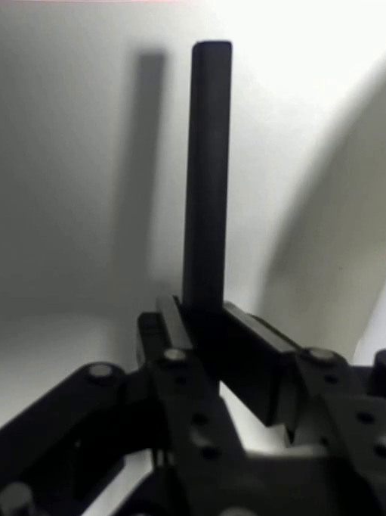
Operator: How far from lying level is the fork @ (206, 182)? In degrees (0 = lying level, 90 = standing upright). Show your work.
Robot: Ends: upper (212, 40); lower (202, 311)
Axis, lower to upper (right, down, forward): (0.03, -0.97, -0.24)
Up: (0.25, 0.33, -0.91)
Result: 5 deg
